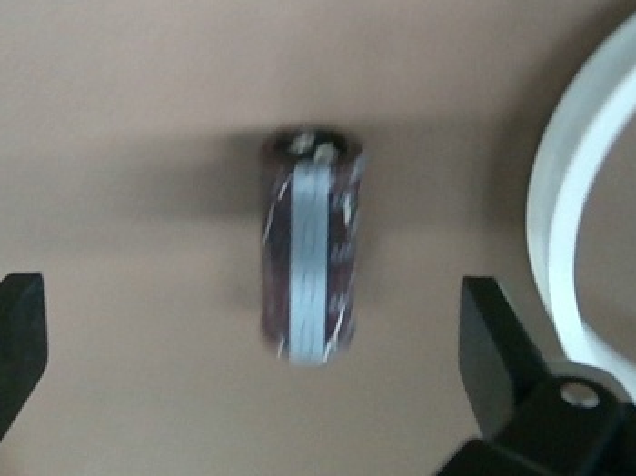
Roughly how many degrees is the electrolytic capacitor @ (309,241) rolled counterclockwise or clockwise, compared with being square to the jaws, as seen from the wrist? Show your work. Ends: lower (306,364); upper (313,128)
Axis, upper to lower (right, down, forward): x=-0.03, y=0.87, z=0.49
Fingers: x=-0.03, y=-0.34, z=0.94
Result: 2 degrees clockwise.
